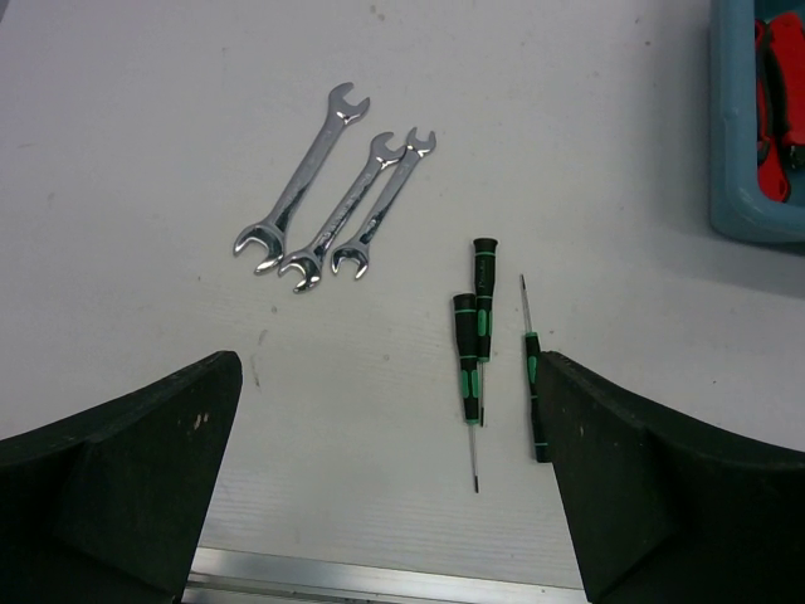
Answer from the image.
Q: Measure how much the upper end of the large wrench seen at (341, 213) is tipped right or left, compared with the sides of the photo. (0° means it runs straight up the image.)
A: 35° right.
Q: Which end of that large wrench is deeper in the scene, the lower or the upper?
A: Upper.
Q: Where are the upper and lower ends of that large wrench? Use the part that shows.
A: (395, 136) and (289, 288)
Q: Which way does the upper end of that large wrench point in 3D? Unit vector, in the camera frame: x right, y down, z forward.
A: (0.51, -0.82, 0.27)
